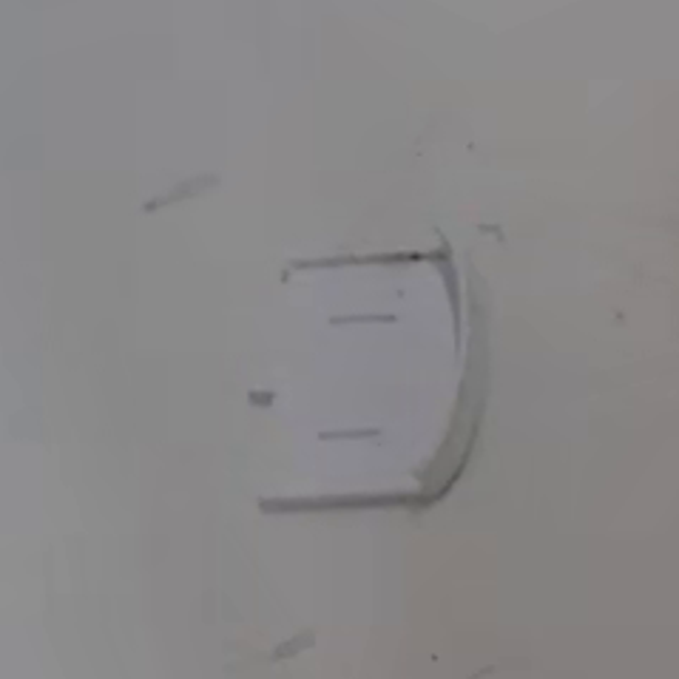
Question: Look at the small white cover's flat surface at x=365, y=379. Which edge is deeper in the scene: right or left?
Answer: the left edge

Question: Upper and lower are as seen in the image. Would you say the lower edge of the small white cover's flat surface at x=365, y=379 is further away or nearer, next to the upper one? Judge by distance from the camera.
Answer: nearer

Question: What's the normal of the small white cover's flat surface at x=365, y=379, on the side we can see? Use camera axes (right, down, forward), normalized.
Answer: x=-0.49, y=-0.46, z=-0.74

